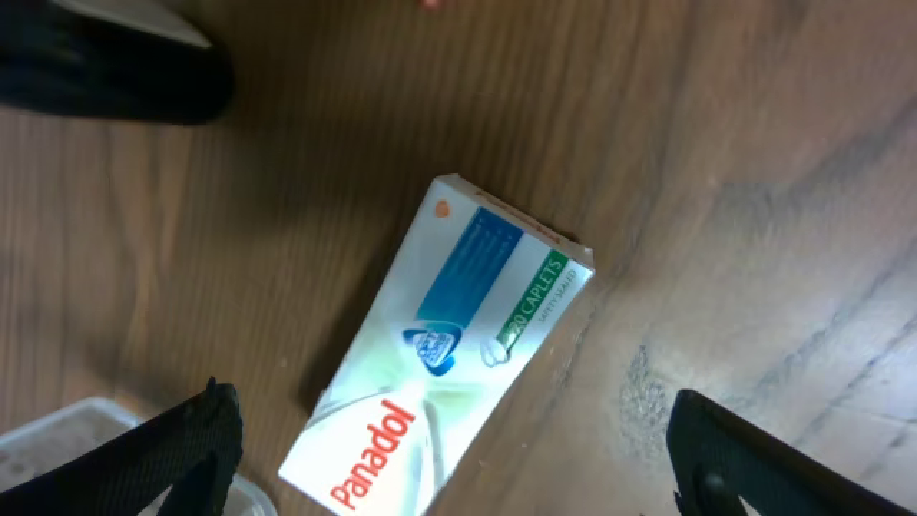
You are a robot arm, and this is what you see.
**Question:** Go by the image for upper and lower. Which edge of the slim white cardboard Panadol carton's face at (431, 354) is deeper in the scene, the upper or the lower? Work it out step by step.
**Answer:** Normal (right, down, forward): (-0.18, 0.23, -0.96)
Result: The lower edge.

